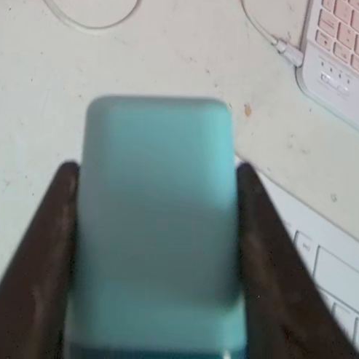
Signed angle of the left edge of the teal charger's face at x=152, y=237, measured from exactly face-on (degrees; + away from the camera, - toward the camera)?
-1
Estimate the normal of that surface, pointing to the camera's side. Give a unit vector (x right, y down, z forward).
x=0.07, y=-0.03, z=-1.00
